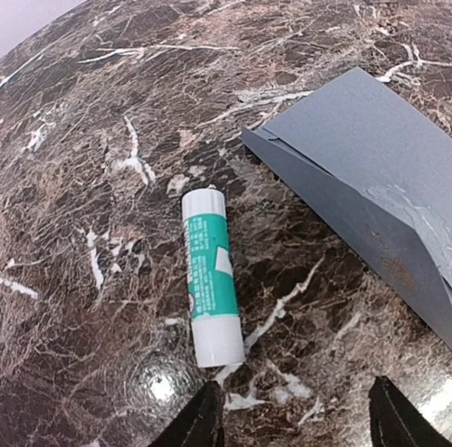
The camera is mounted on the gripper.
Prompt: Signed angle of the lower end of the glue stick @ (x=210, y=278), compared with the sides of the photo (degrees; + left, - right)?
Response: -5

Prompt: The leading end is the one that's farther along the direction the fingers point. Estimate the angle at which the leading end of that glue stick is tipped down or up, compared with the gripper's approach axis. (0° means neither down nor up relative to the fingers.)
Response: 44 deg up

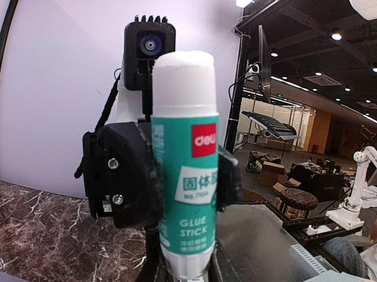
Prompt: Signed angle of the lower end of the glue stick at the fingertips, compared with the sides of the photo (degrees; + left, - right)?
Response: -1

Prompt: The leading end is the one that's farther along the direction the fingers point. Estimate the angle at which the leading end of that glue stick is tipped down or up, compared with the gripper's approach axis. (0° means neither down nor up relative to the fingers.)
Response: 75 deg up

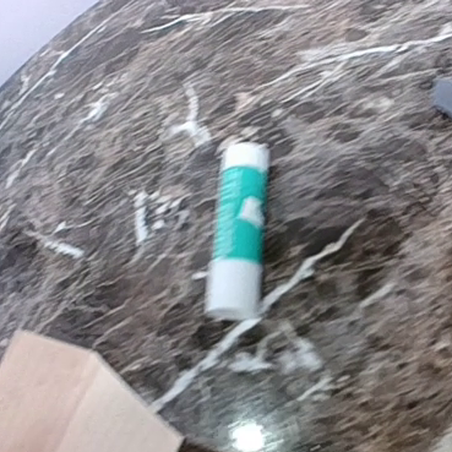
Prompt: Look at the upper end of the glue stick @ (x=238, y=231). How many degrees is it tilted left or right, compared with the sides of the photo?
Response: 6 deg right

